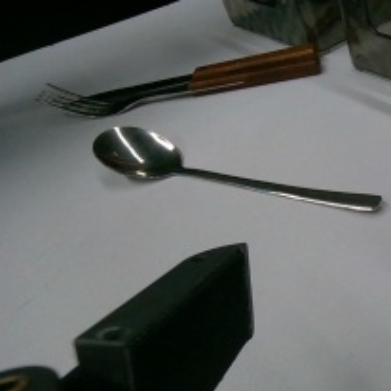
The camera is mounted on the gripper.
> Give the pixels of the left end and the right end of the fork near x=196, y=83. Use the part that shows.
x=45, y=115 and x=318, y=57
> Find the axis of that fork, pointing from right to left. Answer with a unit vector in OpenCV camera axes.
(-0.85, 0.19, 0.49)
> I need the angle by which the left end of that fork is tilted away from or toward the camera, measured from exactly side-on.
28° away from the camera
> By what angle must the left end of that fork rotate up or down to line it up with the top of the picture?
Turn it 12° up
